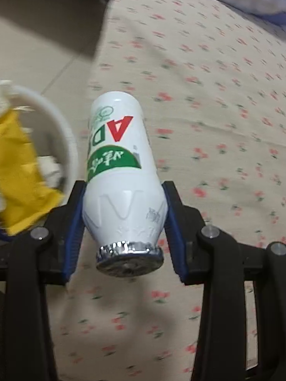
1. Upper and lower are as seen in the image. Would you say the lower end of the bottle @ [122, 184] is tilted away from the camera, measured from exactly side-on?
no
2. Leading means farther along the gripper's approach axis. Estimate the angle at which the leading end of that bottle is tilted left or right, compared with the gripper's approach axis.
5 deg left
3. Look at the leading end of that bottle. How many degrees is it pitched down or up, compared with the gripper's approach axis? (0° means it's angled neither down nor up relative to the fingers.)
29 deg up
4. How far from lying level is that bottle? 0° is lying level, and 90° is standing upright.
19 deg
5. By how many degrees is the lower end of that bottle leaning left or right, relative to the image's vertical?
5 deg right
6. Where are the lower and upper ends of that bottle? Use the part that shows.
[131, 276] and [114, 91]
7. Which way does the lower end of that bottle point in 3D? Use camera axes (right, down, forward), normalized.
x=0.13, y=0.85, z=-0.51
